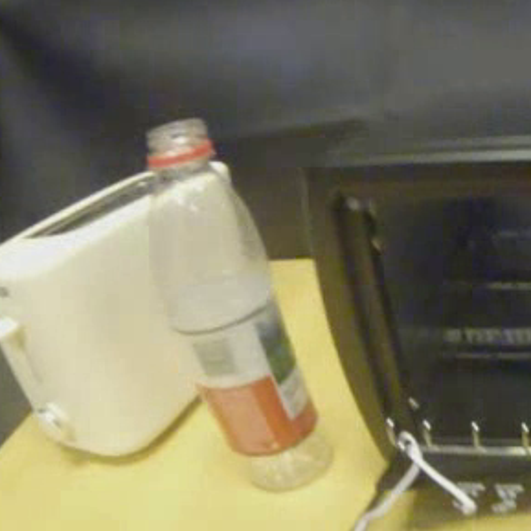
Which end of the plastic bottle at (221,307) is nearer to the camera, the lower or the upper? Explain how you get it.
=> Ends: upper (176,121); lower (300,485)
Axis, lower to upper (right, down, forward): (-0.27, -0.94, -0.20)
Result: the upper end
